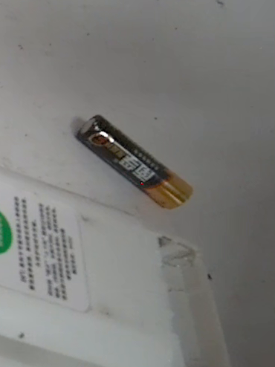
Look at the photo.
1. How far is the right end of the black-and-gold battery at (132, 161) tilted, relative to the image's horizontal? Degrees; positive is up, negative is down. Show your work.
Ends: right (185, 201); left (83, 124)
Result: -37
